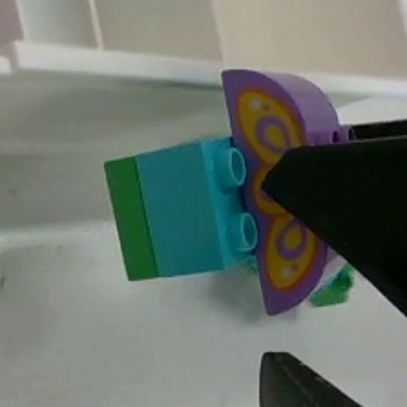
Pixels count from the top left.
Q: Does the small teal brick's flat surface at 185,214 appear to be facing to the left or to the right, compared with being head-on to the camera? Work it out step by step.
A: Normal (right, down, forward): x=-0.45, y=0.06, z=-0.89
Result: left
